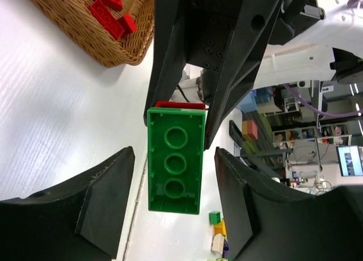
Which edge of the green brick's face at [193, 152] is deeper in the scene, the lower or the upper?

Lower.

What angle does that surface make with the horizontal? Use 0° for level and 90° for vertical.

67°.

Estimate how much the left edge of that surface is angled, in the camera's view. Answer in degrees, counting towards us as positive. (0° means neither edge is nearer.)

-2

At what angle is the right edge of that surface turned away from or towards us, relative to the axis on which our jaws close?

5° towards.

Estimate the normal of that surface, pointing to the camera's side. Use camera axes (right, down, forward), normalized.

[-0.08, 0.27, -0.96]

